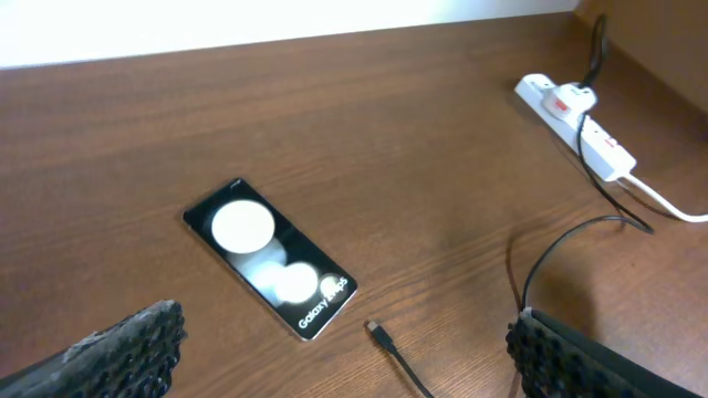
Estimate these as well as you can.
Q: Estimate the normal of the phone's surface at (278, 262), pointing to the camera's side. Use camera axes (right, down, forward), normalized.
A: (0.23, -0.55, -0.81)
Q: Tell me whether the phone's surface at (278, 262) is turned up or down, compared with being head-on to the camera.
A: Up.
